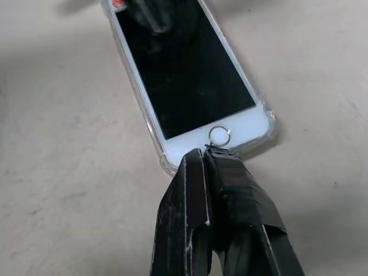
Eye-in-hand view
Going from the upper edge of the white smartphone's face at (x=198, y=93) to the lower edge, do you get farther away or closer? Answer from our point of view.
closer
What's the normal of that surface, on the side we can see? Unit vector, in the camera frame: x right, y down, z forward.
[-0.05, -0.29, -0.96]
